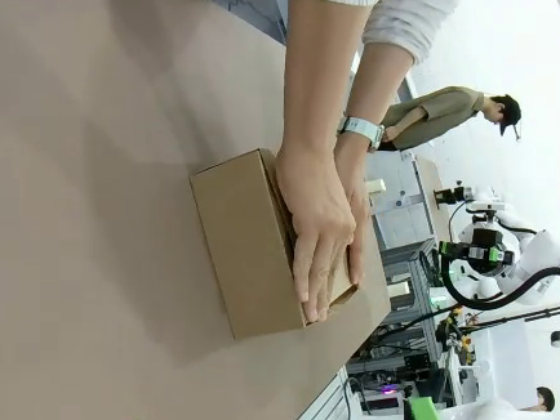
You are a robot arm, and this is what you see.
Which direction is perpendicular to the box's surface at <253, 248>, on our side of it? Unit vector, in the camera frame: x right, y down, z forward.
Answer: [-0.41, 0.03, -0.91]
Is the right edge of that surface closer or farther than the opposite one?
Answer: closer
